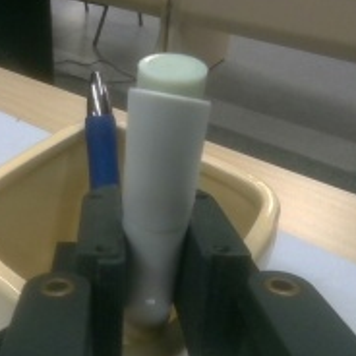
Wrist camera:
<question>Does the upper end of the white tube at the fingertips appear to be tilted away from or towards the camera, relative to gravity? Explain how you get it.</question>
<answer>Ends: upper (173, 54); lower (146, 328)
Axis, lower to upper (right, down, forward): [0.10, -0.91, -0.41]
Up: [0.11, -0.78, -0.62]
Result: Away</answer>
